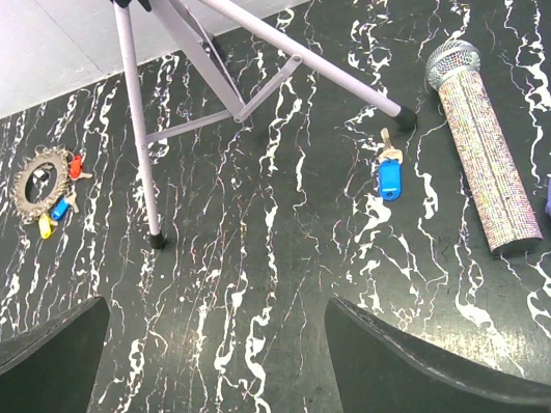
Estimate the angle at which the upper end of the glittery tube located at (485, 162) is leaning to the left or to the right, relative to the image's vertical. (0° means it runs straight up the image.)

Left by 20°

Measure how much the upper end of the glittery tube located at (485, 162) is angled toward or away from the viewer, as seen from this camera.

Away by 26°

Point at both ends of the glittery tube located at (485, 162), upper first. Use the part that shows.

(453, 74) and (517, 250)

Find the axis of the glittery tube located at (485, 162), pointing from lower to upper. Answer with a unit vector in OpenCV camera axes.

x=-0.12, y=-0.89, z=0.45

